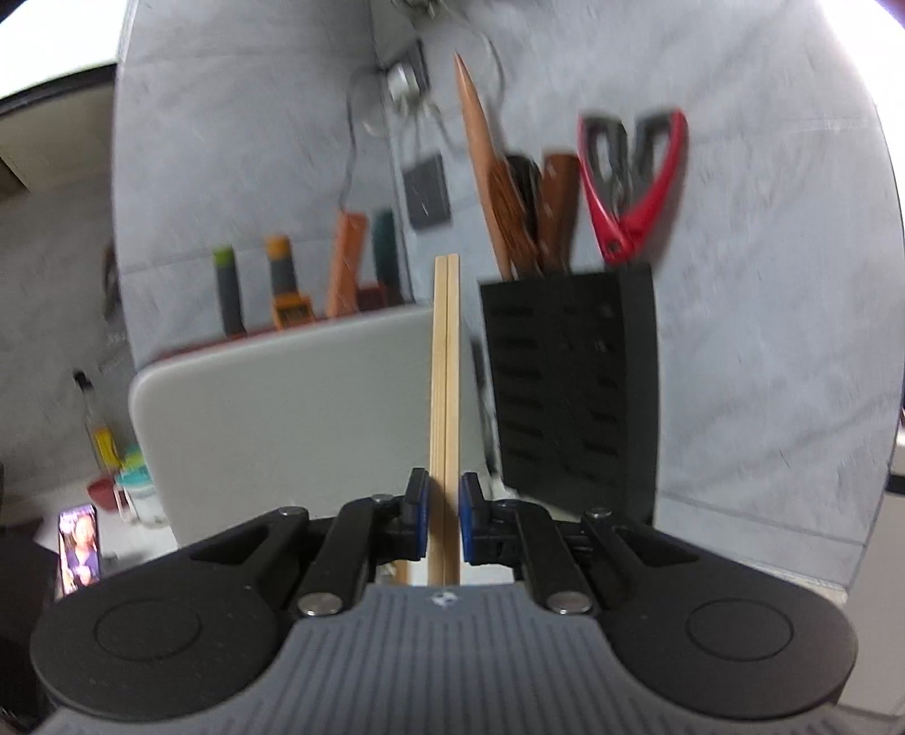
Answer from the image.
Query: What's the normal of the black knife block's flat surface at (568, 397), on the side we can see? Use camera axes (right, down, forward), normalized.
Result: (-0.79, 0.22, -0.57)
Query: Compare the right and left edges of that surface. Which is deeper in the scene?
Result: Left
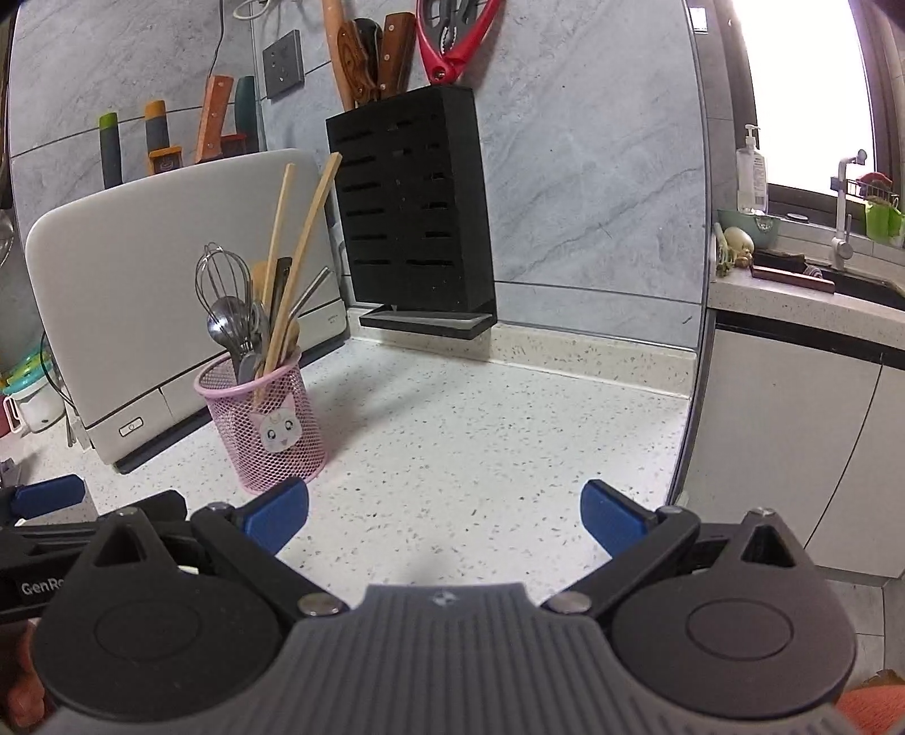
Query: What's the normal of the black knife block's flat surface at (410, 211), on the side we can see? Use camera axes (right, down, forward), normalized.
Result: (-0.55, 0.42, -0.72)
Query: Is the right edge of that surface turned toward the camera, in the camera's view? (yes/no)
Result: Yes
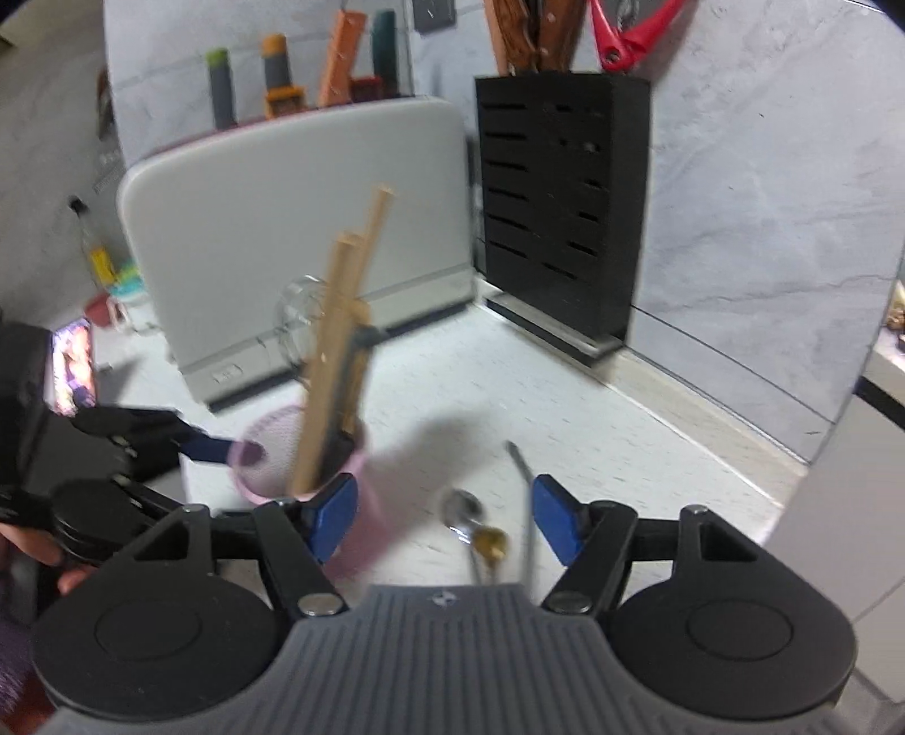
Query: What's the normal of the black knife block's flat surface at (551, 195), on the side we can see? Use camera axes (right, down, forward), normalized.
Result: (-0.82, 0.37, -0.43)
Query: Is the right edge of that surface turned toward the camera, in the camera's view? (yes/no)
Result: Yes
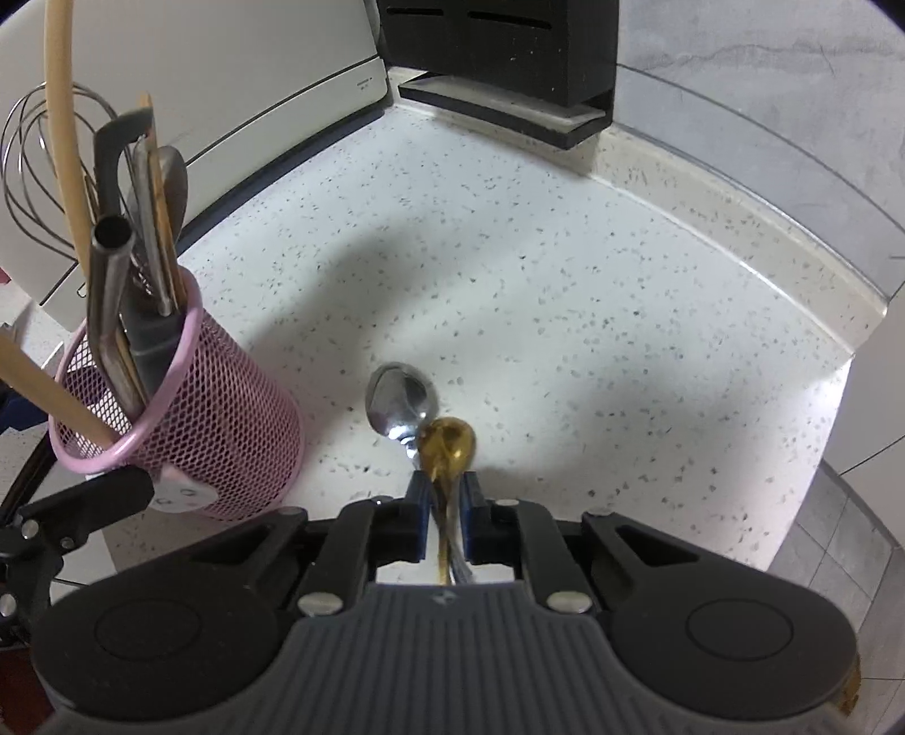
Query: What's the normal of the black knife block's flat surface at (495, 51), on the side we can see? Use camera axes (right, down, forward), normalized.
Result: (-0.71, 0.65, -0.27)
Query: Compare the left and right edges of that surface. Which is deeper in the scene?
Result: Left
